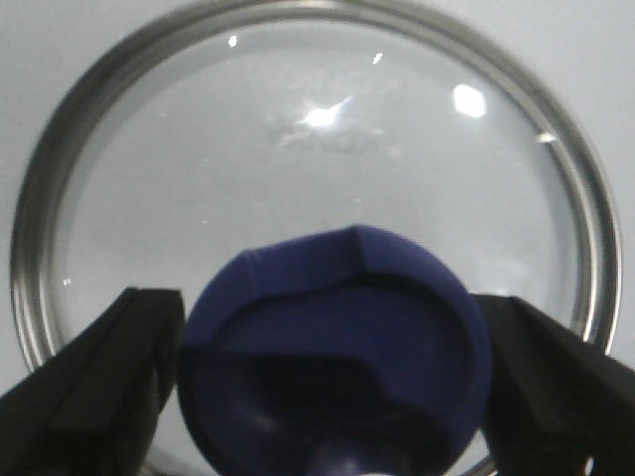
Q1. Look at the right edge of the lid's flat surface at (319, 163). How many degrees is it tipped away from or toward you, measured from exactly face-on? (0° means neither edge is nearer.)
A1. 2 deg away from me

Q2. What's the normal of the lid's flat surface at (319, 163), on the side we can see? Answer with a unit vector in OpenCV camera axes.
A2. x=0.03, y=0.18, z=-0.98

